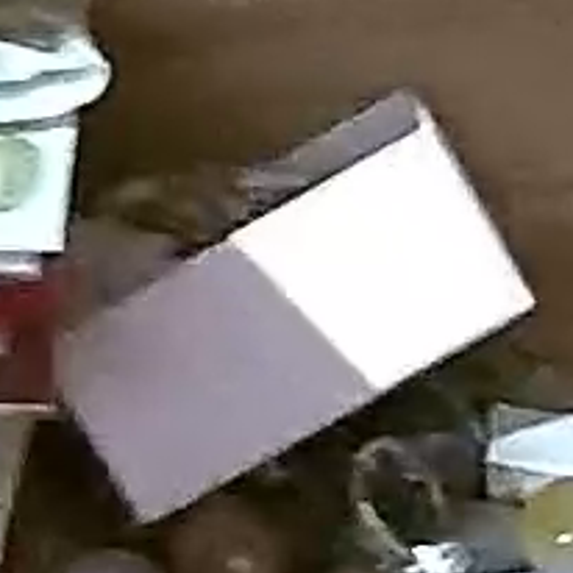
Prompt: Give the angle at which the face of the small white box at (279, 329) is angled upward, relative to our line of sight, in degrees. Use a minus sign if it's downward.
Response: -16

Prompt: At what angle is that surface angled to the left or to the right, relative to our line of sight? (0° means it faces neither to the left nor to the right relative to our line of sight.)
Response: Left by 1°

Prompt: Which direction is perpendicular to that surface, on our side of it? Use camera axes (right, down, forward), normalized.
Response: [-0.01, 0.25, -0.97]

